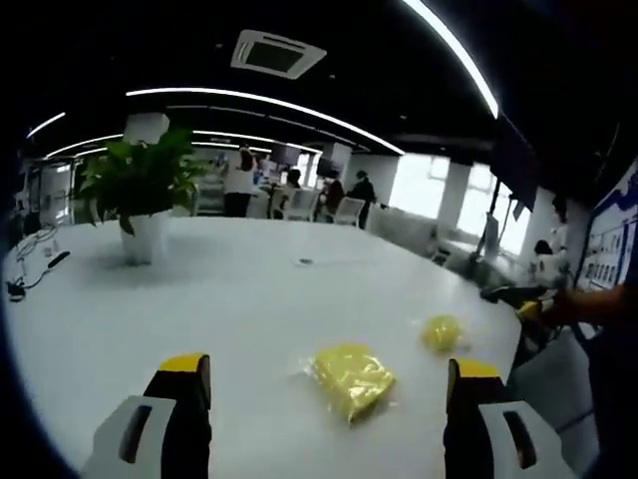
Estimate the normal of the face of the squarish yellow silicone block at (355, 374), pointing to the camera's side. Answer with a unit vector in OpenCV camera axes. (0.20, -0.94, -0.29)
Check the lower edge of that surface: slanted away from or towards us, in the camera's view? towards
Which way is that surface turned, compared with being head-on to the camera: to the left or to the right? right
